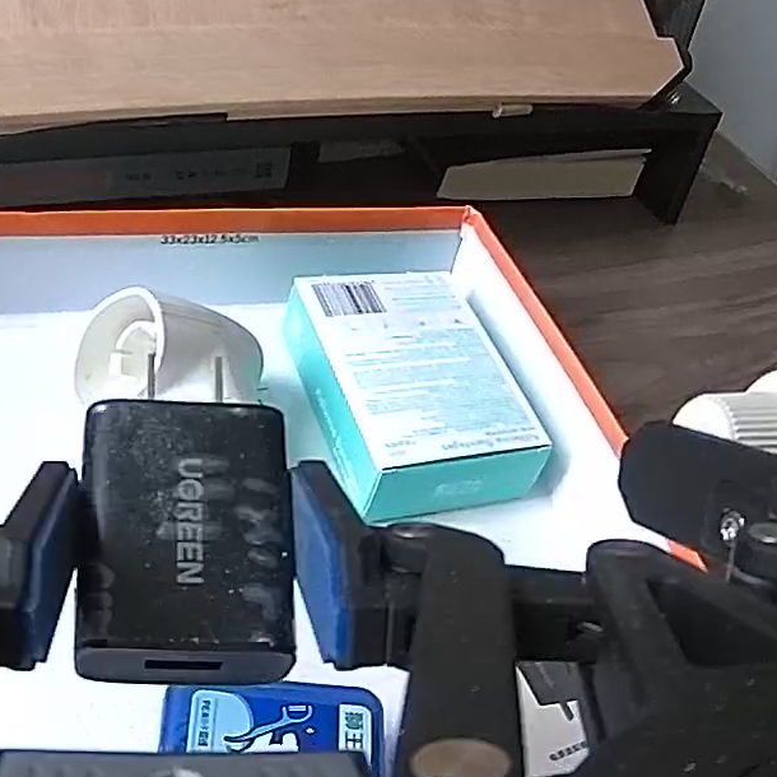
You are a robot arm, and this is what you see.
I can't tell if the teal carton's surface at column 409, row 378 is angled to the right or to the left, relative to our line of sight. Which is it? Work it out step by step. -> Normal (right, down, forward): x=0.26, y=-0.69, z=-0.68
Result: Right
